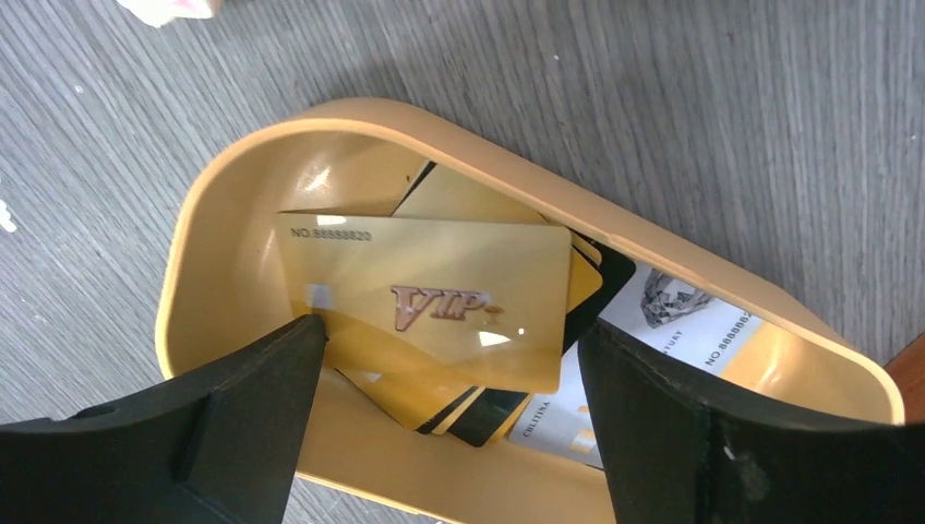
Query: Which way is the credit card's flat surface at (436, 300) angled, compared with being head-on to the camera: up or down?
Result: down
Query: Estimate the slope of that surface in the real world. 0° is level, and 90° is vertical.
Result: 11 degrees
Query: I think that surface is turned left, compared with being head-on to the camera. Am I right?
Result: yes
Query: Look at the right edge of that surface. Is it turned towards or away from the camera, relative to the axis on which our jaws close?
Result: towards the camera
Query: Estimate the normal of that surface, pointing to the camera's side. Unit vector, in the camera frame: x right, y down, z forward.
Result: x=-0.18, y=0.37, z=-0.91
